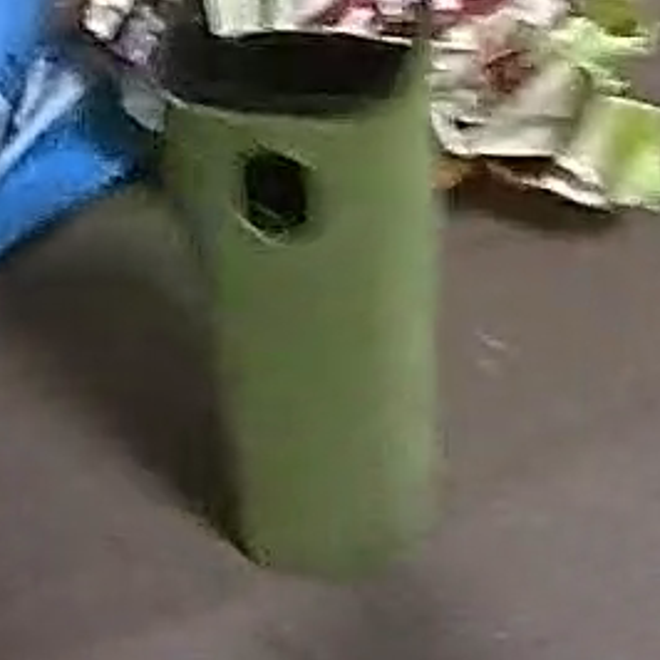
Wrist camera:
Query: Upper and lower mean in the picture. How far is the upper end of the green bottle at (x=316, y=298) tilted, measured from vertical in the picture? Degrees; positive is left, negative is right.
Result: 5
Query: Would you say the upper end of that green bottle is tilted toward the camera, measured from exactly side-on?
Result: Yes.
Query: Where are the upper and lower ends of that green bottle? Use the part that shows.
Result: (x=291, y=19) and (x=341, y=576)
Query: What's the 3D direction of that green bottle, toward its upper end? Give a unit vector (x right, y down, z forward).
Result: [-0.05, -0.62, -0.78]
